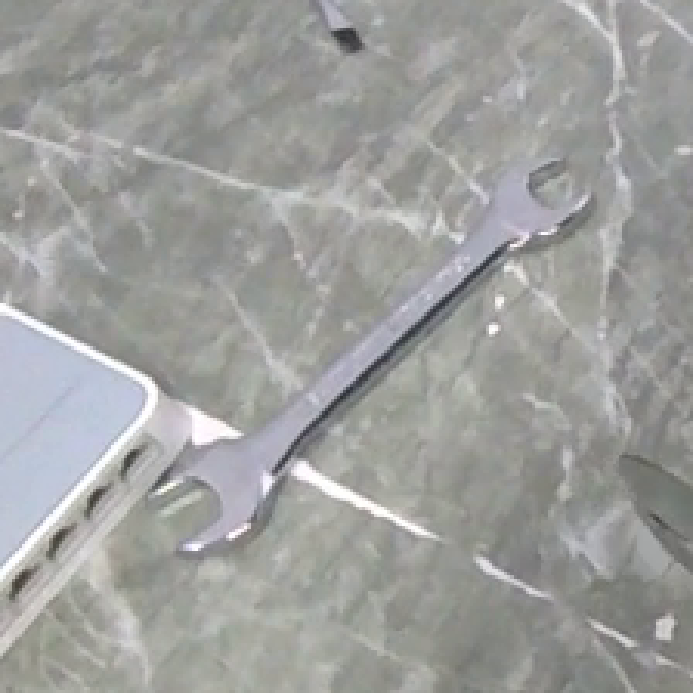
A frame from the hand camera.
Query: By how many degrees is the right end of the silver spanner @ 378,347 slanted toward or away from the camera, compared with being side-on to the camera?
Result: 11° away from the camera
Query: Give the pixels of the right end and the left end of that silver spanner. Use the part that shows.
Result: 568,168 and 170,544
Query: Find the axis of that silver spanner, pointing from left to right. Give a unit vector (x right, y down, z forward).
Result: [0.69, -0.71, 0.17]
